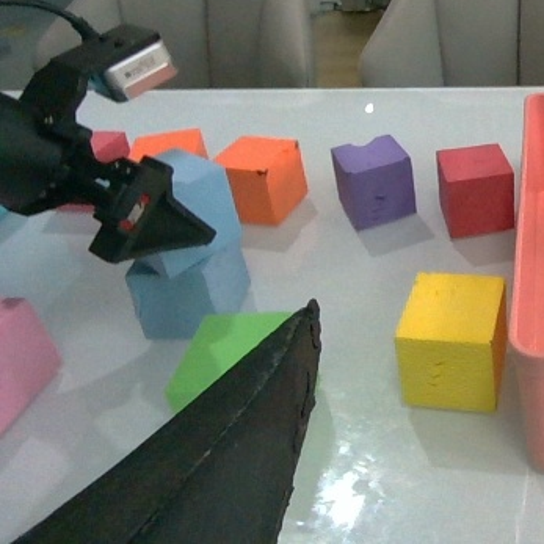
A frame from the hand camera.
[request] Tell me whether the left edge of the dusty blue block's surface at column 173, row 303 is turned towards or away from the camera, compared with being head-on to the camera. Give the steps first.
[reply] Normal (right, down, forward): x=-0.20, y=0.64, z=-0.74
Result: away
